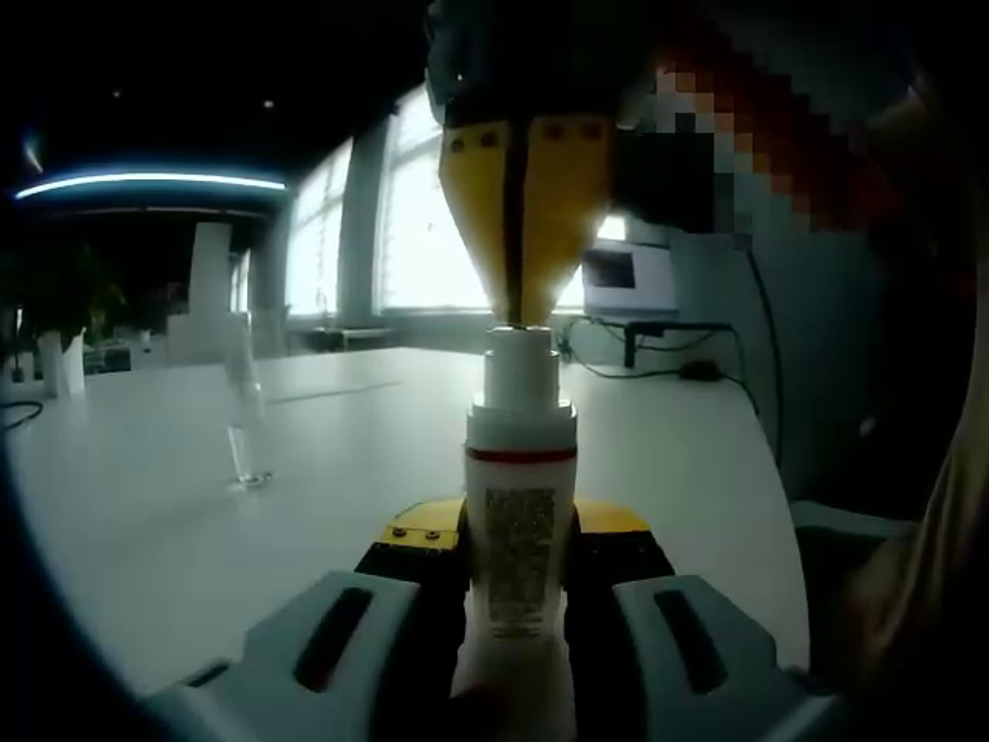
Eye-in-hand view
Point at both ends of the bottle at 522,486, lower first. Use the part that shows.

519,640 and 521,328

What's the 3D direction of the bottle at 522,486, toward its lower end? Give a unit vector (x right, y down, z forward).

(0.01, 1.00, 0.05)

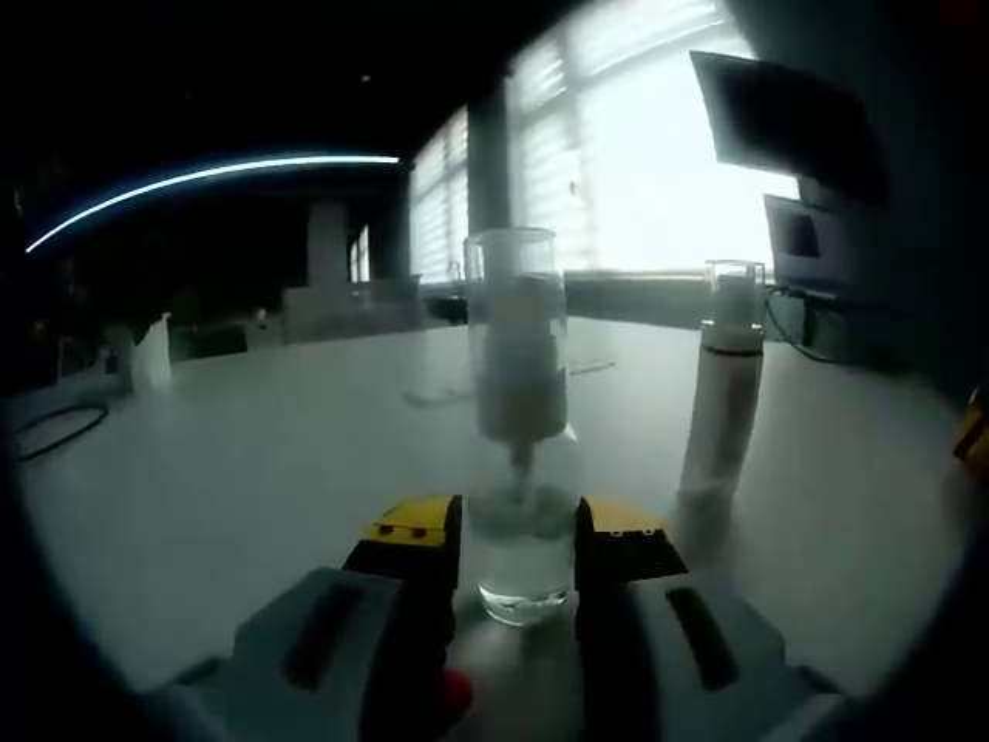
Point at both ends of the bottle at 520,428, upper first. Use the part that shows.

513,228 and 523,625

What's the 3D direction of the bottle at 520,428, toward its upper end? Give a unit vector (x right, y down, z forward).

(-0.04, -0.99, -0.16)

